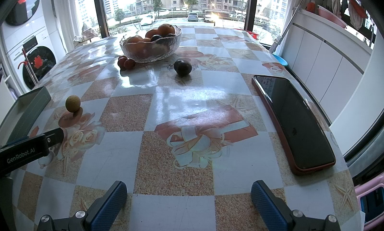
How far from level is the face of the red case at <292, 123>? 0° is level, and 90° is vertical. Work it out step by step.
Normal (right, down, forward): [-0.05, -0.70, -0.72]
Up: [0.01, -0.70, -0.72]
Result: 4 degrees
